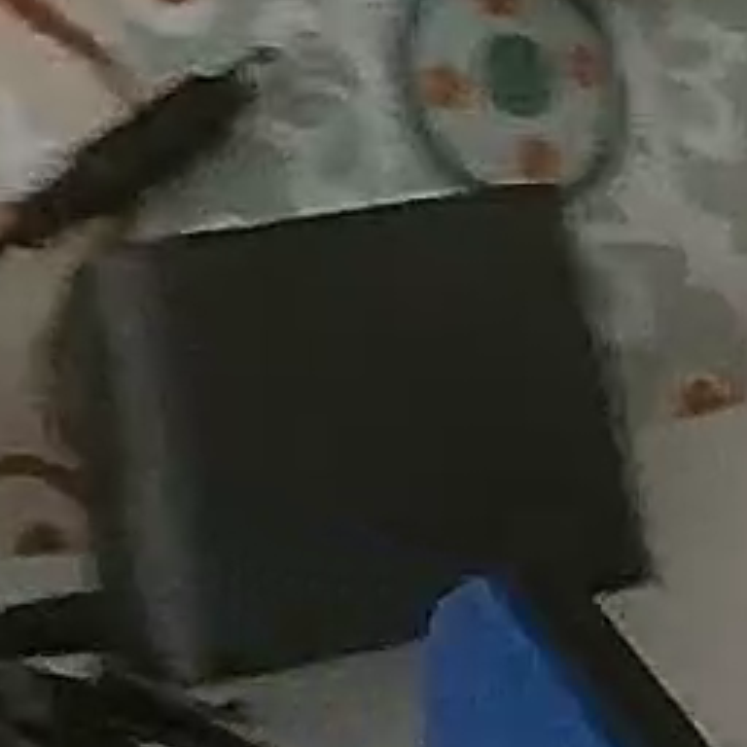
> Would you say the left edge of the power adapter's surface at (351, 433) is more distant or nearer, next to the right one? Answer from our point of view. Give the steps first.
Normal (right, down, forward): [0.32, -0.20, -0.93]
Result: Nearer.
